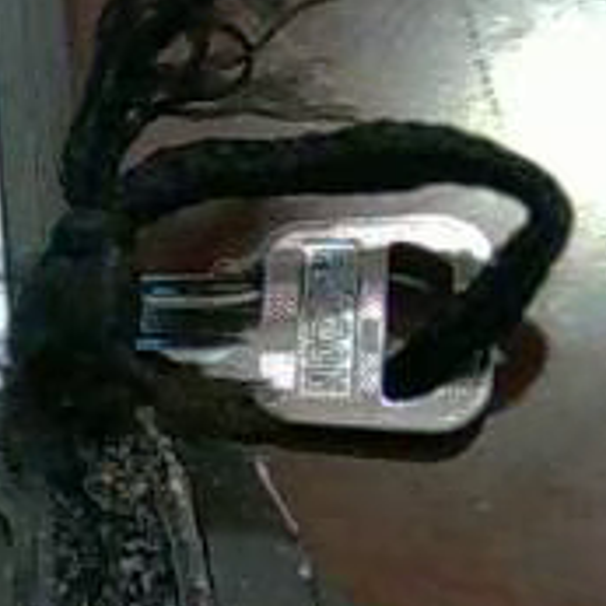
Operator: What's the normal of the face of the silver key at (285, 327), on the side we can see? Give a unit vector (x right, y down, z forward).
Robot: [0.13, -0.31, -0.94]
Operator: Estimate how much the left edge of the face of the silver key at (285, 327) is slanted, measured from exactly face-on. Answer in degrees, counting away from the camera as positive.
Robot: -7
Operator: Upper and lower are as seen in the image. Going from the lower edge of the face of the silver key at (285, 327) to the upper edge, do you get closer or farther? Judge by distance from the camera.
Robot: farther
